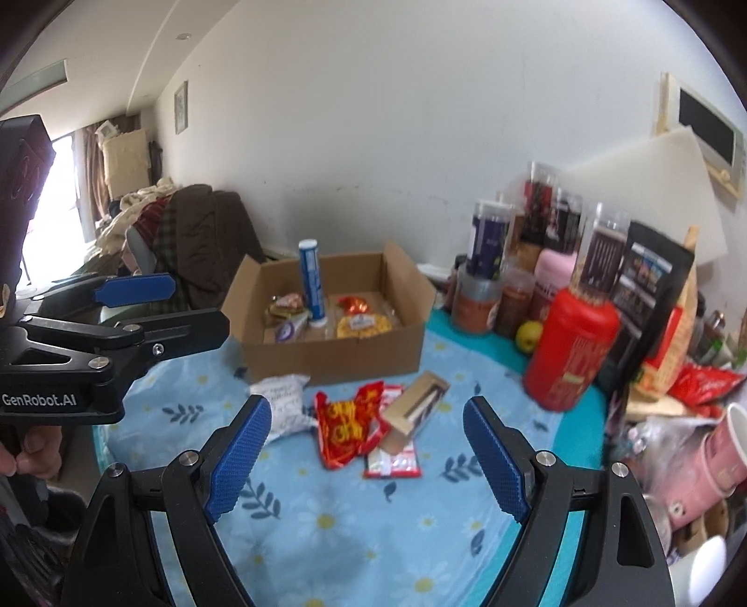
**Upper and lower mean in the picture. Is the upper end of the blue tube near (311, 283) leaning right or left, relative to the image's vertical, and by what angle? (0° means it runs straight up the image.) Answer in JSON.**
{"direction": "left", "degrees": 8}

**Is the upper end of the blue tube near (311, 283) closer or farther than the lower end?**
Closer.

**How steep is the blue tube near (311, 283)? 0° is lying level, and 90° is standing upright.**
87°.

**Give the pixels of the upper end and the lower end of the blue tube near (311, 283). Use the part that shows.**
(305, 239) and (318, 326)

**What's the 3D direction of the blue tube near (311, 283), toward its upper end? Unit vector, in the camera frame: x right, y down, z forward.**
(-0.03, -0.85, -0.52)

